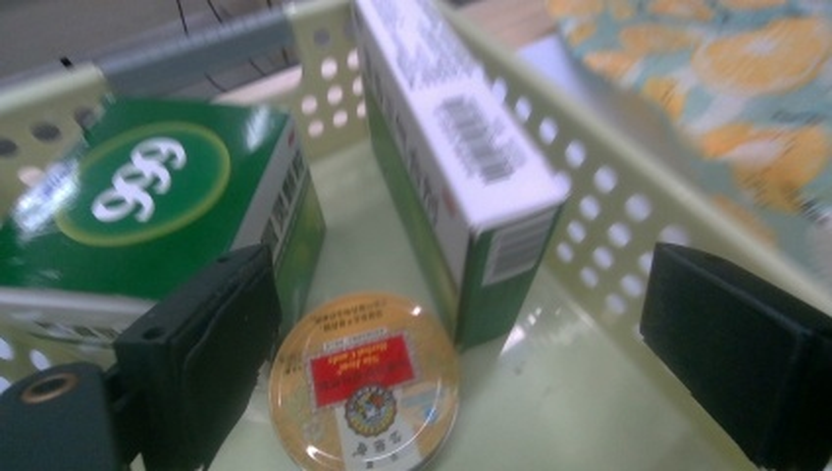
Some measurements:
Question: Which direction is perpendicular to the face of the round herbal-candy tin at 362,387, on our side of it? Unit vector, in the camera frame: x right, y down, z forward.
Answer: [0.00, -0.54, -0.84]

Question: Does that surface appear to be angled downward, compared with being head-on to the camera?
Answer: No

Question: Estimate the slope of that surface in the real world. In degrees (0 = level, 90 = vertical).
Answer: 1°

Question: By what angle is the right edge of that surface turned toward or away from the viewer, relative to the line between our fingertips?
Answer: 0°

